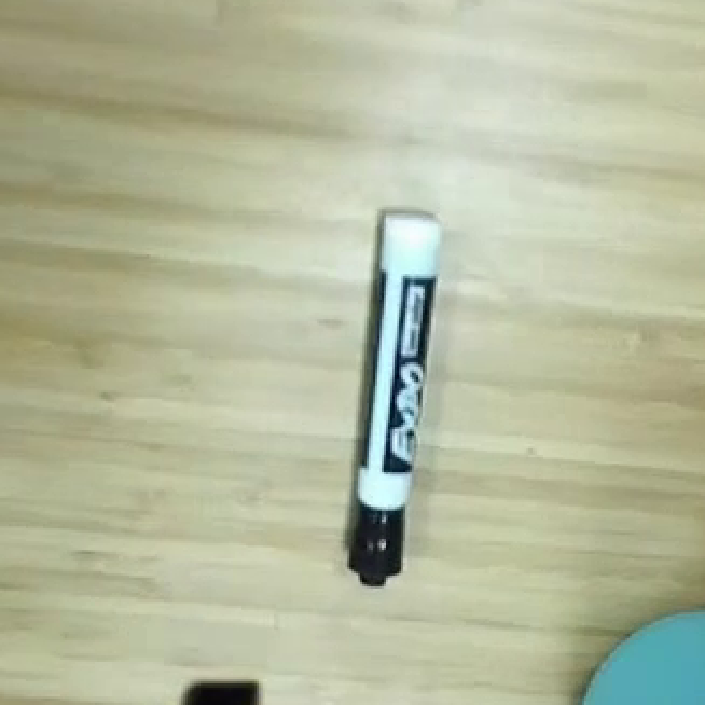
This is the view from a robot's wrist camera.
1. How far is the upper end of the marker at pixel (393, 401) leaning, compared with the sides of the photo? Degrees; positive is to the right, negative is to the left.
7
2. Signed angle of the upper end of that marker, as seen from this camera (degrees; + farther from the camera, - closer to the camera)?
-16
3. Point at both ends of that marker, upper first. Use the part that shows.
(414, 212) and (372, 585)
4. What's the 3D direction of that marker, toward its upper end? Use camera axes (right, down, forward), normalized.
(0.10, -0.96, -0.25)
